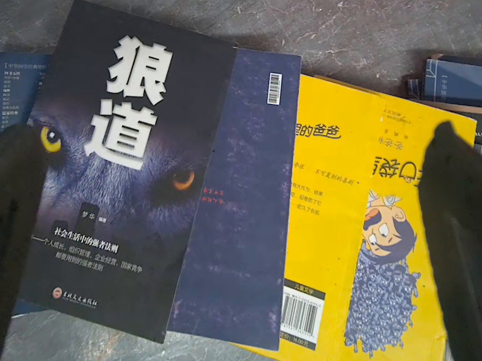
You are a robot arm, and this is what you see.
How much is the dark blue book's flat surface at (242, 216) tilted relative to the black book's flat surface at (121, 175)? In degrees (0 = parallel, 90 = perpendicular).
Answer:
1 degree
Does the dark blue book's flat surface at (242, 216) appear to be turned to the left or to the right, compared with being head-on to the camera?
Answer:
Right
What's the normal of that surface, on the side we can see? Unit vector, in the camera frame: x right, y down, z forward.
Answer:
[0.15, 0.06, -0.99]
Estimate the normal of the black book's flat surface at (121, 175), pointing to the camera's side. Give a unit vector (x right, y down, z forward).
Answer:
[0.16, 0.07, -0.98]
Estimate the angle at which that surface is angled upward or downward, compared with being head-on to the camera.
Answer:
Down by 3 degrees
